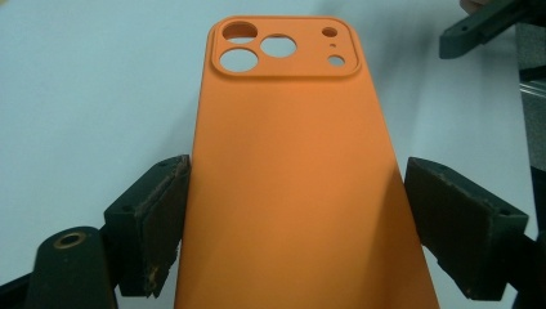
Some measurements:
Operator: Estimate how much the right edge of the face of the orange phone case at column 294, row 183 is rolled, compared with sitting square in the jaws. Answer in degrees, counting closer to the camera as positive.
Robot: -3
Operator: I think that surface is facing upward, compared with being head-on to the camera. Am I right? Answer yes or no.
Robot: yes
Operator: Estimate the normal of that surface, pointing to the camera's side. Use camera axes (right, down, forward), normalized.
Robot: x=0.05, y=-0.48, z=-0.88
